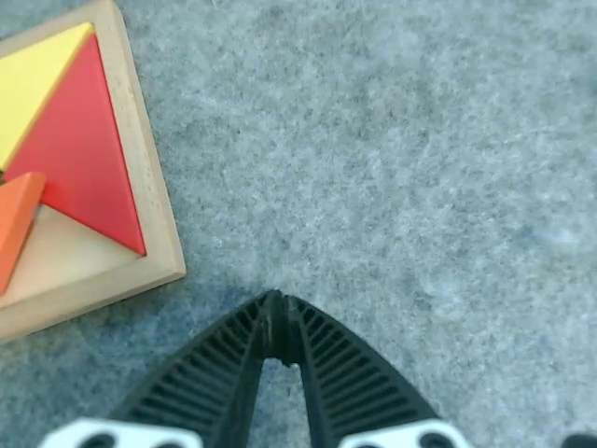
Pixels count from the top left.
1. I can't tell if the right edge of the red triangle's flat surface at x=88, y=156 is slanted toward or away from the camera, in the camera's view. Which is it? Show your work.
Normal (right, down, forward): (-0.16, -0.23, -0.96)
Result: Toward.
